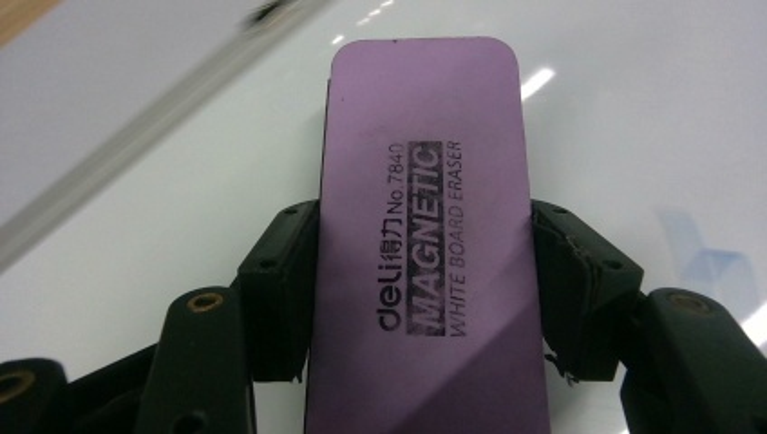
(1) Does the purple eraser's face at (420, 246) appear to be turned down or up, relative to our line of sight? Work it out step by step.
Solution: Normal (right, down, forward): x=-0.06, y=-0.27, z=-0.96
Result: Up
